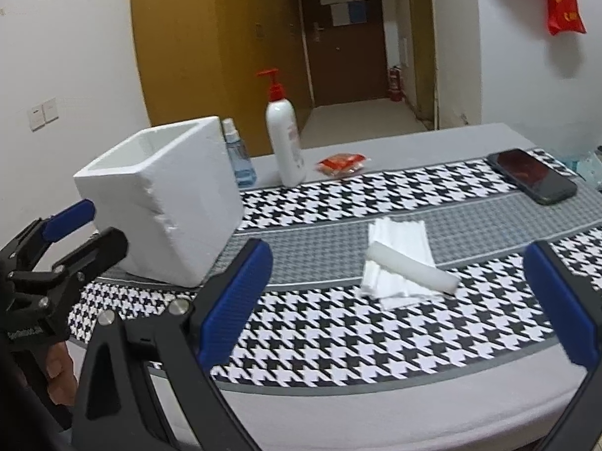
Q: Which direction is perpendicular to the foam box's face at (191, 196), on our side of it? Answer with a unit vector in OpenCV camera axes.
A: (0.94, -0.03, -0.35)
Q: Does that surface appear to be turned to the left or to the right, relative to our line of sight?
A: right
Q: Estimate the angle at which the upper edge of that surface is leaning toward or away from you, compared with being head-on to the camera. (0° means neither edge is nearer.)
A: away by 2°
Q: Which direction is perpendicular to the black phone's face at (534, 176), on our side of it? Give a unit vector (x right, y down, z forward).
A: (-0.25, -0.79, -0.57)
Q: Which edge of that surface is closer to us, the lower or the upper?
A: lower
